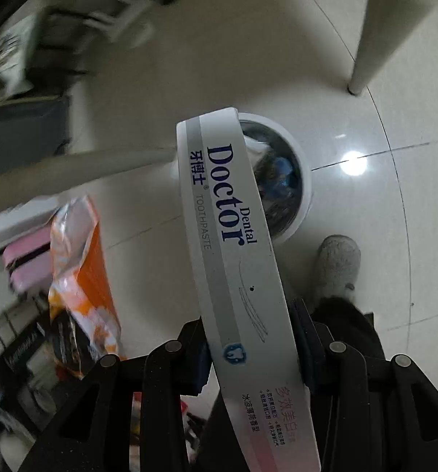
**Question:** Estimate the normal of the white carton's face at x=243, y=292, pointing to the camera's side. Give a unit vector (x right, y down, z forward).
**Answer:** (-0.15, -0.23, -0.96)

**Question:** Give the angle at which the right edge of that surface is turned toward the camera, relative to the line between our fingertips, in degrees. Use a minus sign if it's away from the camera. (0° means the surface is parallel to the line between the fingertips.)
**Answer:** 0

